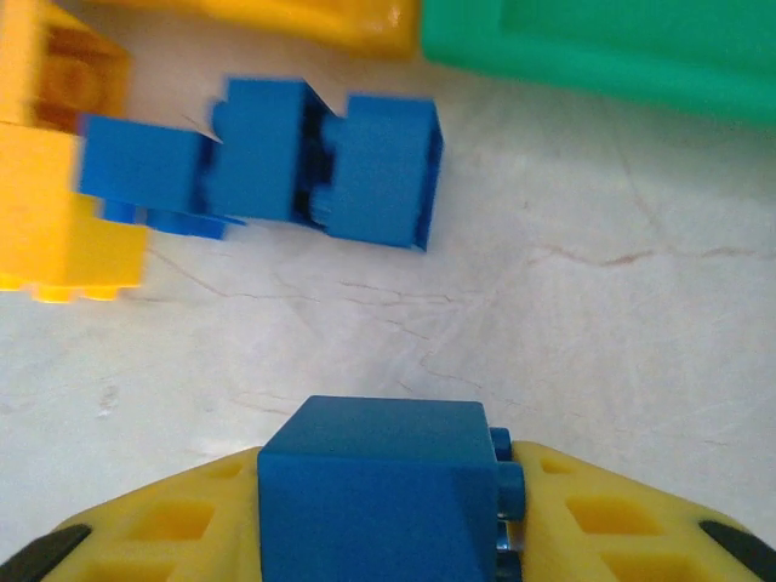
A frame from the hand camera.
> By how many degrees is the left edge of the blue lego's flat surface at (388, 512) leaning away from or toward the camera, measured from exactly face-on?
Away from the camera by 5 deg.
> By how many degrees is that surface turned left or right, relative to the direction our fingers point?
Left by 5 deg.
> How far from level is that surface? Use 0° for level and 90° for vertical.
6 deg.
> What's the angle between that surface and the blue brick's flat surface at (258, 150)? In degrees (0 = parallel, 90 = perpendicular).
6 deg.
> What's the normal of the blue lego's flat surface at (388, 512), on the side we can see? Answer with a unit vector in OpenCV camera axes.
[-0.08, 0.06, -1.00]
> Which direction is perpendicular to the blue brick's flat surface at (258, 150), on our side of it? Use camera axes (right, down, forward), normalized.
[-0.17, 0.03, -0.99]
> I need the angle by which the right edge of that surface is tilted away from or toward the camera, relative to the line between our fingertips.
Toward the camera by 10 deg.
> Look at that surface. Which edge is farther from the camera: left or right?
The left edge.
